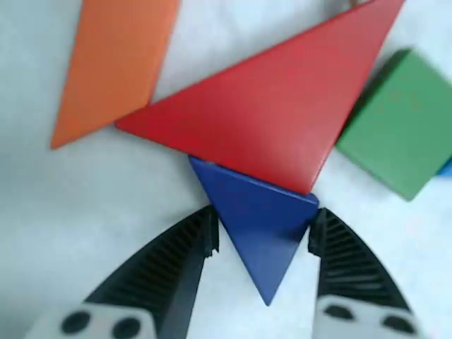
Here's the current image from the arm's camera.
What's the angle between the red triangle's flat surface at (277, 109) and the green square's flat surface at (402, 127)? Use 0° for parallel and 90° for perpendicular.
0°
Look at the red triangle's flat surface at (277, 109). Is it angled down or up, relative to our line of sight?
down
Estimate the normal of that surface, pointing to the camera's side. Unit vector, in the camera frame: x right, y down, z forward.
[0.00, 0.33, -0.95]
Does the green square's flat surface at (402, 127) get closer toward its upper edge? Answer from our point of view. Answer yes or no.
yes
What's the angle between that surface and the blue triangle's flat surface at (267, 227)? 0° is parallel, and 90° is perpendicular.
1°
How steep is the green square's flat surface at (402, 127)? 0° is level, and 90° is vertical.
1°
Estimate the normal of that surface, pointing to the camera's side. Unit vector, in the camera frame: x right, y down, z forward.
[0.00, 0.33, -0.94]
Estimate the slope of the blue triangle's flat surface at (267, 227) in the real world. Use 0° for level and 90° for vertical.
1°
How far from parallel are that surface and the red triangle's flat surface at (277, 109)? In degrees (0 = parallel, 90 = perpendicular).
1°
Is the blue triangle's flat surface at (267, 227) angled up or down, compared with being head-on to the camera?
down
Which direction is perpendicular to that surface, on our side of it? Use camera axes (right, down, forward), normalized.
[0.01, 0.34, -0.94]
